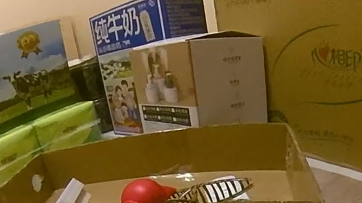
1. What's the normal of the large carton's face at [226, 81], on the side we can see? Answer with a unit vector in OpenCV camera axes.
(0.61, 0.03, -0.79)
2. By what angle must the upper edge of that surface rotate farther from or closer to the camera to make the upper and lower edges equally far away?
Turn it farther from the camera by 1°.
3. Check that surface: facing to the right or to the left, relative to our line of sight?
To the right.
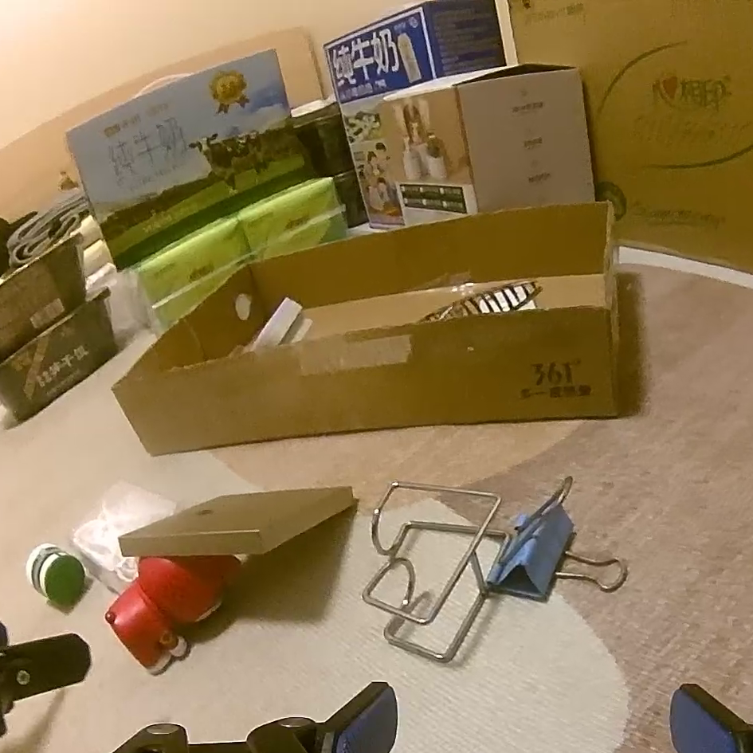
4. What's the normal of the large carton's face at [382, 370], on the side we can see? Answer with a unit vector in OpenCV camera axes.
(-0.30, 0.54, -0.79)
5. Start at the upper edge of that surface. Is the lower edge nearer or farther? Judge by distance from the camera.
Farther.
